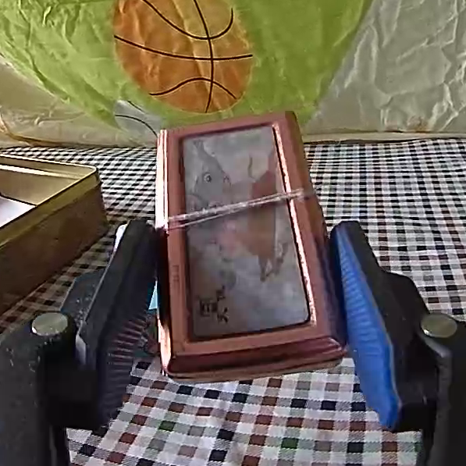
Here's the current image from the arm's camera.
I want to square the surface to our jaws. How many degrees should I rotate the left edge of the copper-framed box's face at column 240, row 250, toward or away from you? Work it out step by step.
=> Normal (right, down, forward): x=-0.14, y=-0.45, z=-0.88
Line between the fingertips: x=1.00, y=0.00, z=-0.01
Result: Turn it toward me by 8°
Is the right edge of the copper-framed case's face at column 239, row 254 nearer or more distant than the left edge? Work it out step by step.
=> Normal (right, down, forward): x=-0.15, y=-0.45, z=-0.88
Result: Nearer
